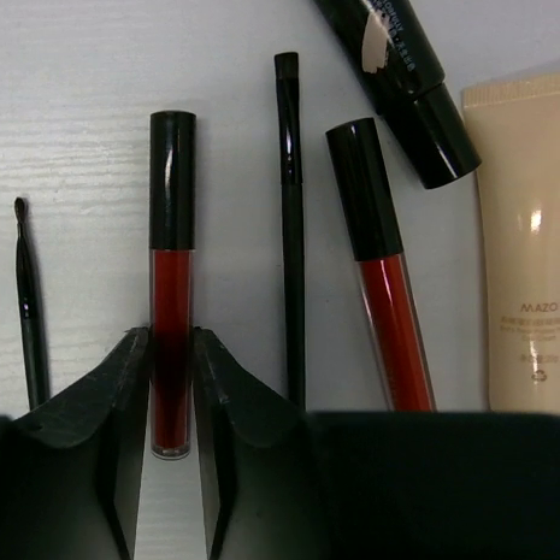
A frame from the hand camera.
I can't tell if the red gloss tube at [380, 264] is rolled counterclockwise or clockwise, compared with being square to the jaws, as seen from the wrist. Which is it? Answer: counterclockwise
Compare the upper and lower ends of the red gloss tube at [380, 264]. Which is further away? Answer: the lower end
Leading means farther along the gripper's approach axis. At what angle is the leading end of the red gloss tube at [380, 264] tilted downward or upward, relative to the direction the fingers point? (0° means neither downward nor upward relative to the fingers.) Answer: 51° upward
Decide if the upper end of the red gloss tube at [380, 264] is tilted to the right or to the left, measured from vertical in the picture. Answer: to the left
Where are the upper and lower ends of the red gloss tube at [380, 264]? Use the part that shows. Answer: [350, 122] and [411, 411]
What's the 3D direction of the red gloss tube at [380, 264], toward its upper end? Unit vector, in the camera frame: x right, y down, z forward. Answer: [-0.23, -0.95, -0.23]
